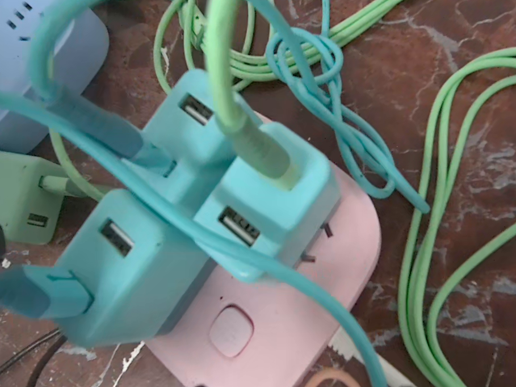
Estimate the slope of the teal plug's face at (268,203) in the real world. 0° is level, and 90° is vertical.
4 degrees
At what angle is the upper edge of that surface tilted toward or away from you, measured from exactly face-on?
8 degrees away
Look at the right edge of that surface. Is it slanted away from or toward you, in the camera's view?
toward
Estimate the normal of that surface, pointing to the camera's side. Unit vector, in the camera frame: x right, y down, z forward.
[-0.28, -0.16, -0.95]
